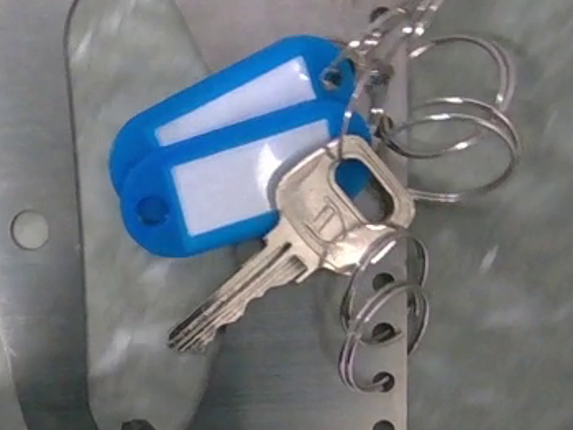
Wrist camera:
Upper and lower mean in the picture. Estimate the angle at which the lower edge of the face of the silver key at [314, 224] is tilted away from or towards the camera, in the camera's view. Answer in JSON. {"direction": "away", "degrees": 8}
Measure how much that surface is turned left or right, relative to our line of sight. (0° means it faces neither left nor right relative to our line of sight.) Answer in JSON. {"direction": "right", "degrees": 6}
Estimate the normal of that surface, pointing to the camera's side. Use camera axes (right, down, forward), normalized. (0.07, 0.13, -0.99)
